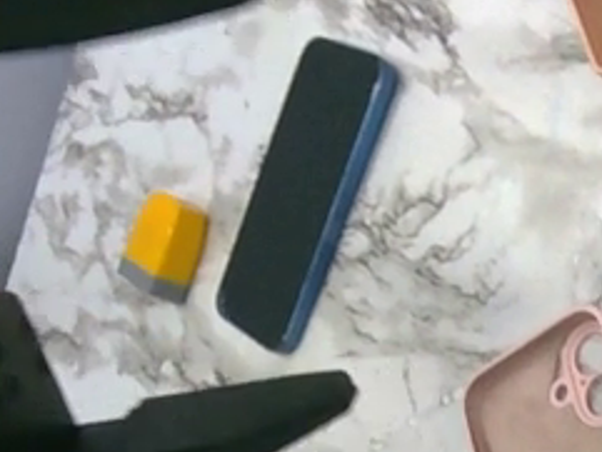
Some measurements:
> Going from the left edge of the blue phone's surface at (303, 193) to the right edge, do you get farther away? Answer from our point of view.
No
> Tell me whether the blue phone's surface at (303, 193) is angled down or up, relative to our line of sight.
Up
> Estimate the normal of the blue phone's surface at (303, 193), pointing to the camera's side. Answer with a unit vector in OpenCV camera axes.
(-0.79, -0.26, -0.56)
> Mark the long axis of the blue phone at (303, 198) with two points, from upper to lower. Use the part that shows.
(357, 47) and (252, 343)
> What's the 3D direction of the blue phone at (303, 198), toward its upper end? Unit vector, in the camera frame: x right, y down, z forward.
(0.36, -0.93, -0.07)
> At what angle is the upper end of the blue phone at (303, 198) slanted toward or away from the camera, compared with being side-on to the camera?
3° toward
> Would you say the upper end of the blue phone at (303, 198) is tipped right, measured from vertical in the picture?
Yes
